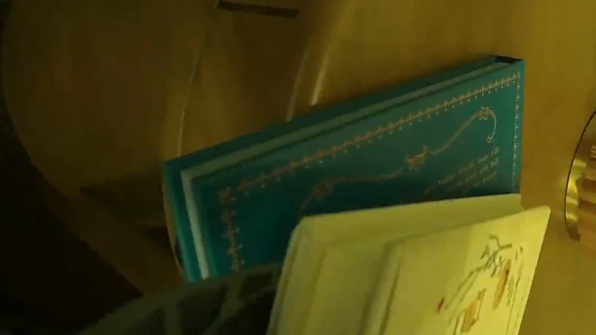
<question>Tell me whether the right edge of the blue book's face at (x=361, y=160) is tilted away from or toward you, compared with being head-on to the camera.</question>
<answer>away</answer>
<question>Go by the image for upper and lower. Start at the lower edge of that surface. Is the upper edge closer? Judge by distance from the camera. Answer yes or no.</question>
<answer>yes</answer>
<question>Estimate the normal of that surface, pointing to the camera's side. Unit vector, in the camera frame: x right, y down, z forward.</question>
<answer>(0.61, 0.25, -0.75)</answer>
